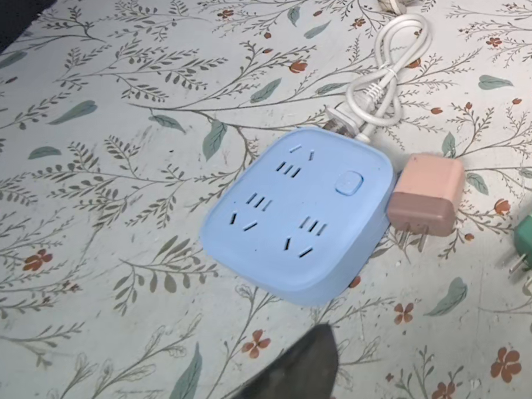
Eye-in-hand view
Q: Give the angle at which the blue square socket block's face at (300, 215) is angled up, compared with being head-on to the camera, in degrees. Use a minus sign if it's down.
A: 32
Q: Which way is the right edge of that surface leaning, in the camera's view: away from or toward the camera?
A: toward
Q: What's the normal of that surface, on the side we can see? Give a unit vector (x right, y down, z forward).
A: (-0.43, -0.53, -0.73)
